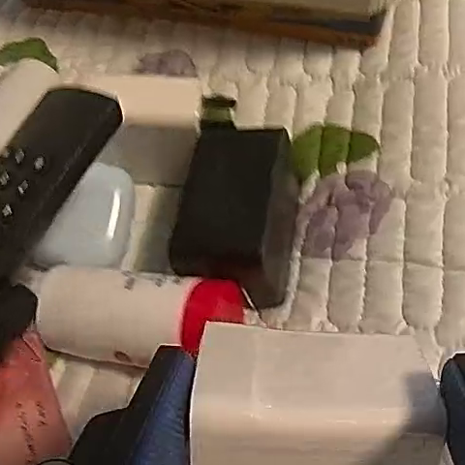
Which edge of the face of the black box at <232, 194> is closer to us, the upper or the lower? The lower edge.
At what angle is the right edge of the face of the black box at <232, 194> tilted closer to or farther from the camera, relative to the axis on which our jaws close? Closer to the camera by 7 deg.
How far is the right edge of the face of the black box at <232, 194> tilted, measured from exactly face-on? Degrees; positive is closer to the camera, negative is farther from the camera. 16
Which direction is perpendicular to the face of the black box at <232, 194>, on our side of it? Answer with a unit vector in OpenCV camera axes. (-0.23, -0.52, -0.82)
